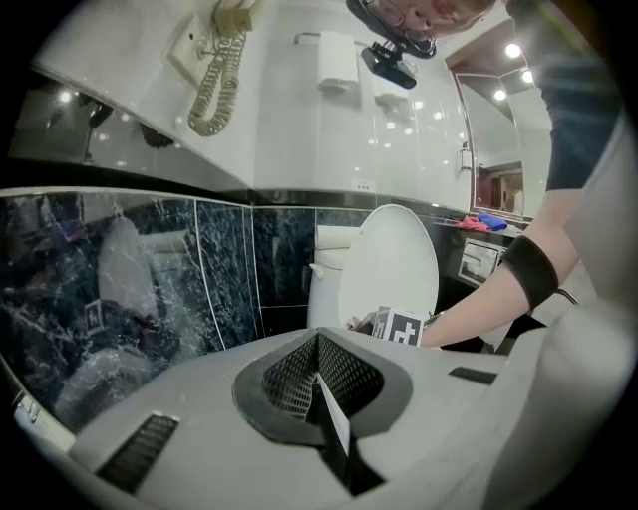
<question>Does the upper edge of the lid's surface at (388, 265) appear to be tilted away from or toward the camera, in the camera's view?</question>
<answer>Toward</answer>
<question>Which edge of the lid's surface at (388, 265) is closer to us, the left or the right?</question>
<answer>Left</answer>
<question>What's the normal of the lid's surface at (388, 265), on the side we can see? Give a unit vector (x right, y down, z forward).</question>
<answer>(0.18, 0.16, -0.97)</answer>
